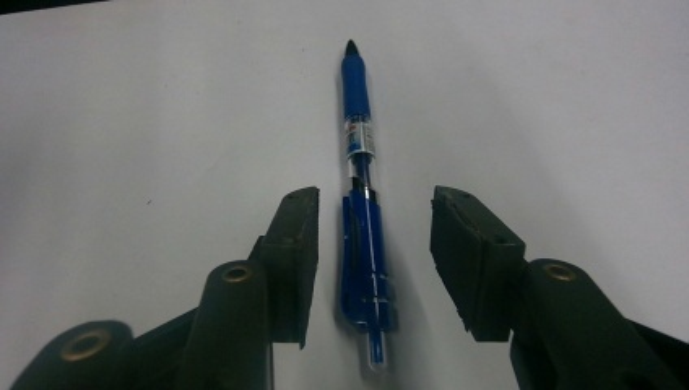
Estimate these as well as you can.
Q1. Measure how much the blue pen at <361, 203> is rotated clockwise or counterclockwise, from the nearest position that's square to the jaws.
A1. CCW by 2°

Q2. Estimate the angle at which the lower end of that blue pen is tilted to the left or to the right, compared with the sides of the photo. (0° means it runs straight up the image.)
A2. Right by 3°

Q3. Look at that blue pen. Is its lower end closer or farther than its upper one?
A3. Closer

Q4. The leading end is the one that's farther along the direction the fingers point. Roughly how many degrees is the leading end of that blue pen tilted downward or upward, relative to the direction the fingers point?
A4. Up by 46°

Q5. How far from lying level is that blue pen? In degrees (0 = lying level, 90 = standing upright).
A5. 3°

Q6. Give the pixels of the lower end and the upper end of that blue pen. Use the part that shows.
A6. <370, 369> and <353, 41>

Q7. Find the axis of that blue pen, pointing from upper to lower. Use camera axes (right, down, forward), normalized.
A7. x=0.03, y=0.90, z=-0.44

